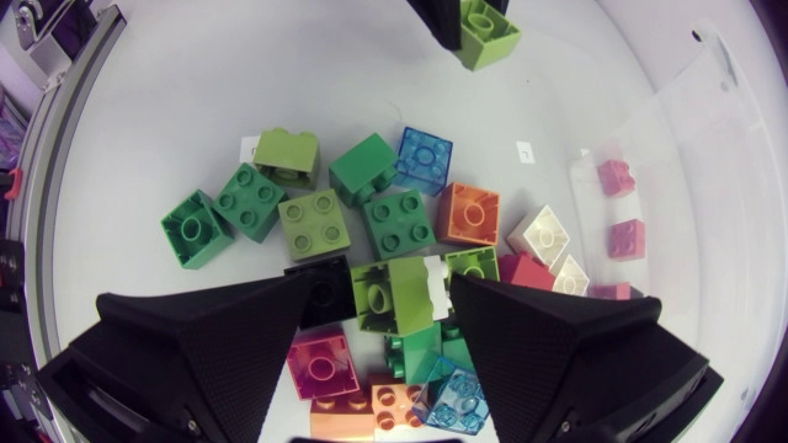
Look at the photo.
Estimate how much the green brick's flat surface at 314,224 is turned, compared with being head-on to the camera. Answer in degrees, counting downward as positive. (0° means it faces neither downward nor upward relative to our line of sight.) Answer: -11
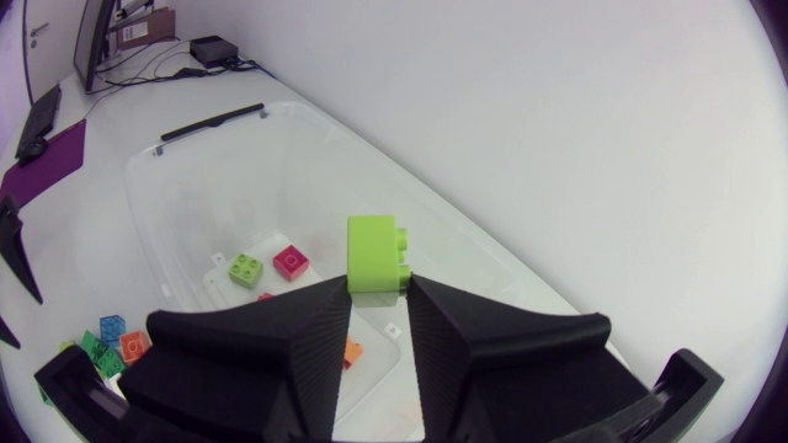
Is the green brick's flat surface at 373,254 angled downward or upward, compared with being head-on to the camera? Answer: Up.
